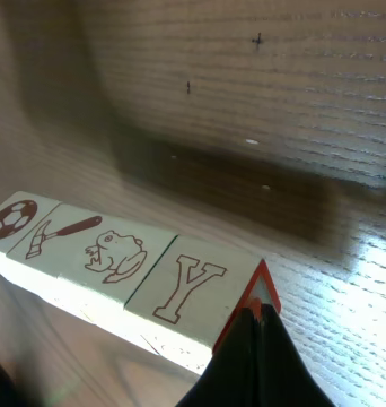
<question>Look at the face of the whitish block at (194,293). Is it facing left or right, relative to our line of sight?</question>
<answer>left</answer>
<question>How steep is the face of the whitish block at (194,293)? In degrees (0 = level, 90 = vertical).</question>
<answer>62°</answer>
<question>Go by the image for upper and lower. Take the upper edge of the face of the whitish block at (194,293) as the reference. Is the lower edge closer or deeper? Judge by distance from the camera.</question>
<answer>closer</answer>
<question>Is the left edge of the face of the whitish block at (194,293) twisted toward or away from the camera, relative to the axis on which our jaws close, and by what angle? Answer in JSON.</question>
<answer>{"direction": "away", "degrees": 10}</answer>
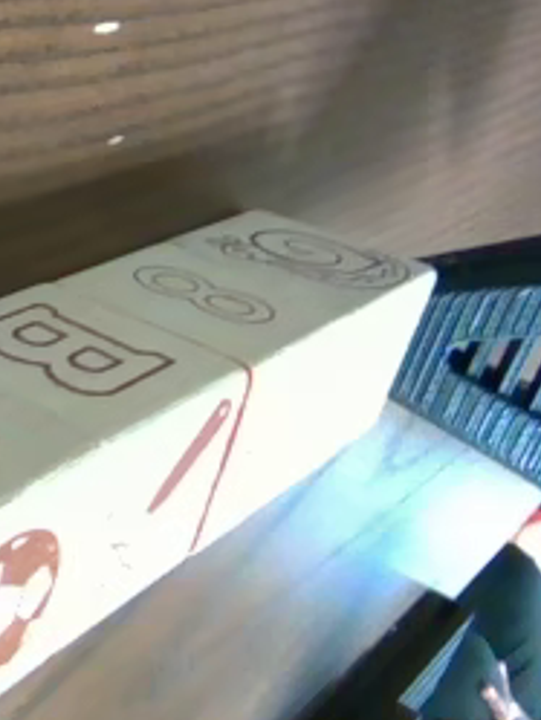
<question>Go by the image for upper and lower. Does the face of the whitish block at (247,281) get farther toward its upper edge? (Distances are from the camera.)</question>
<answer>yes</answer>
